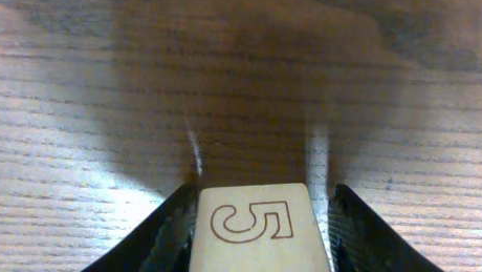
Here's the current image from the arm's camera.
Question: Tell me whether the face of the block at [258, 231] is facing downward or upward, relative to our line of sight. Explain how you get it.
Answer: Normal (right, down, forward): (-0.02, -0.80, -0.59)
Result: up

